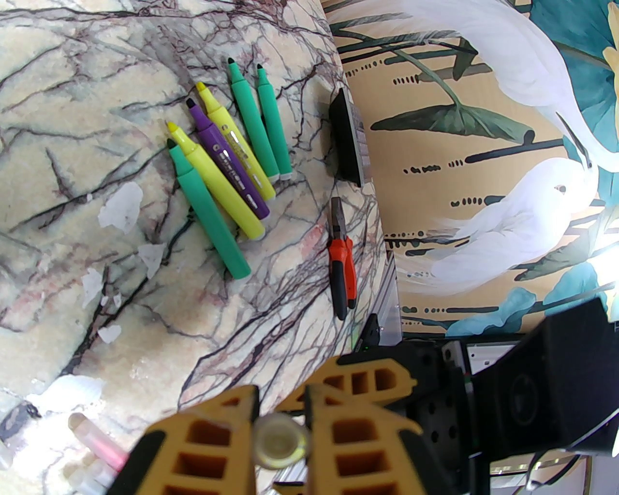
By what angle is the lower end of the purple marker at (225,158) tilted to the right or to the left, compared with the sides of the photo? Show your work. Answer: Ends: lower (265,218); upper (186,100)
Result: 34° to the right
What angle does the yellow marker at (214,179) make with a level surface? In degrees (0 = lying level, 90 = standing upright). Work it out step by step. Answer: Ends: upper (170,121); lower (260,238)
Axis, lower to upper (right, down, forward): [-0.40, -0.61, -0.69]
Up: [0.88, -0.04, -0.46]
Result: 0°
